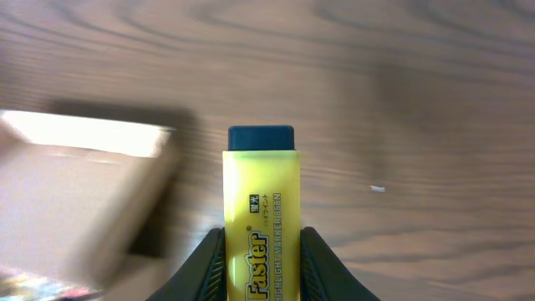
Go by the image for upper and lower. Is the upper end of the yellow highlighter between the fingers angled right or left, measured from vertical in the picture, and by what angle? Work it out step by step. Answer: Ends: upper column 261, row 125; lower column 261, row 300
Result: 0 deg.
